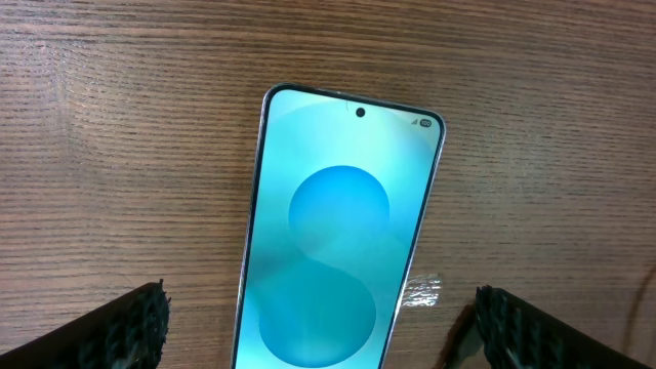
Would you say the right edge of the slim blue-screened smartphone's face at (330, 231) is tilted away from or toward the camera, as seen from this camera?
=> Away
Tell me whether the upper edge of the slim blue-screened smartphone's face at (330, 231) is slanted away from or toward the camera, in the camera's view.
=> Toward
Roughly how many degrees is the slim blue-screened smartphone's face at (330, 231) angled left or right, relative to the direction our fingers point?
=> 9° right
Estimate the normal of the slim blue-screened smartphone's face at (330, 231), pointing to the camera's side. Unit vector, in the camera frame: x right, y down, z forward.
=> [0.14, 0.26, -0.96]
